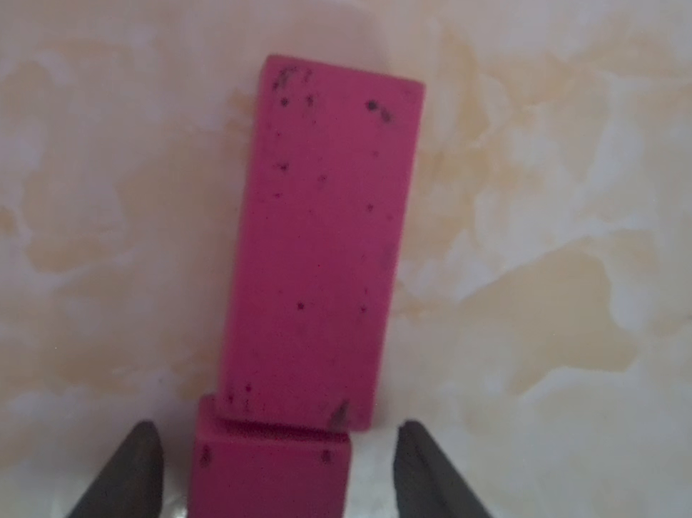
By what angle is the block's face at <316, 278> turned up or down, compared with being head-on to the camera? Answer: 10 degrees down
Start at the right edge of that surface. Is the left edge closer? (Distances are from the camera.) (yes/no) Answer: yes
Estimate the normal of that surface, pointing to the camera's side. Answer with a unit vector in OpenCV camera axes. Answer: x=0.20, y=0.13, z=-0.97
